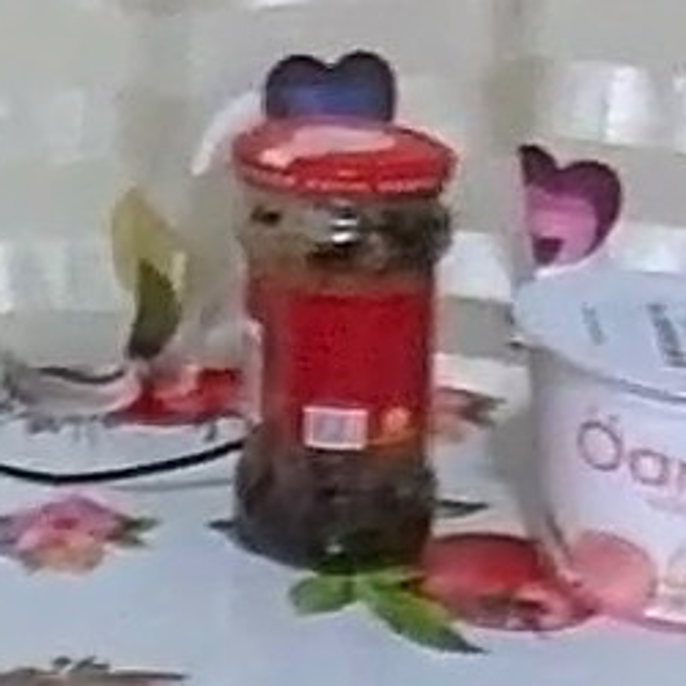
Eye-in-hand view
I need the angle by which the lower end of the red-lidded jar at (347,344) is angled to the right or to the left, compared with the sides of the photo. 0 degrees.
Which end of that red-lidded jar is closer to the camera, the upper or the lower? The upper end.
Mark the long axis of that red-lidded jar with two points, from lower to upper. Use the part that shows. (344,572) and (345,119)
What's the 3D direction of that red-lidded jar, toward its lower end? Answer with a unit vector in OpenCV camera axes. [-0.02, 0.93, 0.36]
